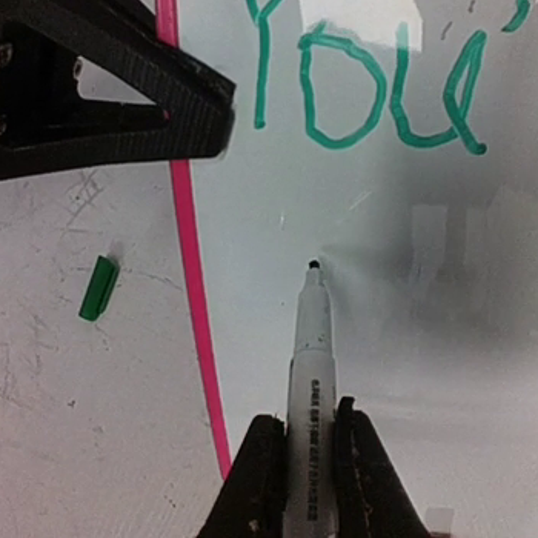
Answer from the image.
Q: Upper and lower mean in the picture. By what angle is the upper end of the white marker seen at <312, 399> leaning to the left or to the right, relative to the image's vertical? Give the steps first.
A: Ends: upper <315, 260>; lower <308, 537>
Result: right by 1°
